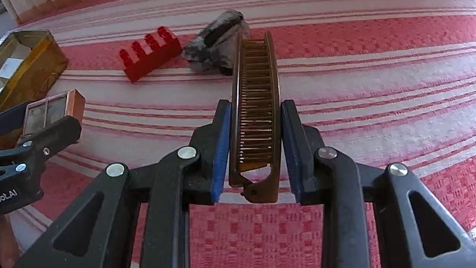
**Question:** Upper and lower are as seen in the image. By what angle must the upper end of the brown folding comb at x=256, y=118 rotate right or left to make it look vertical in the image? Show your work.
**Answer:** Ends: upper x=258, y=31; lower x=254, y=203
Result: Turn it 1 degree left.

